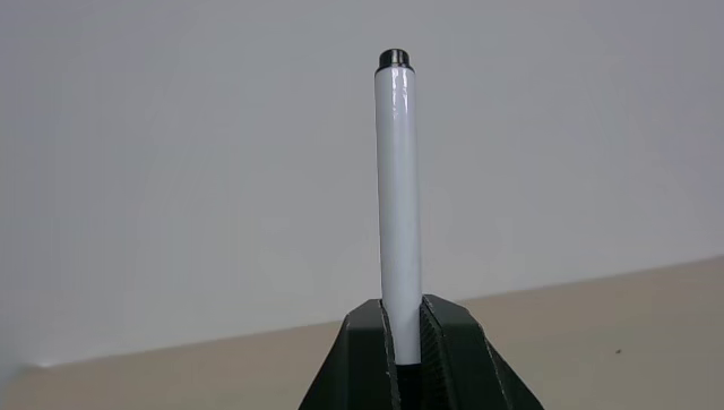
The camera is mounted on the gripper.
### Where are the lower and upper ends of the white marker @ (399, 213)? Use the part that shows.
(403, 364) and (393, 50)

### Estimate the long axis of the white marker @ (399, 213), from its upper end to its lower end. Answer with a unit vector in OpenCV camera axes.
(0.02, 0.96, -0.26)

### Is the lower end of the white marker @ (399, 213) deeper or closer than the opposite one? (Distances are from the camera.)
Closer

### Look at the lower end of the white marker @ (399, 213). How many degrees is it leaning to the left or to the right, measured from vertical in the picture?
2° right

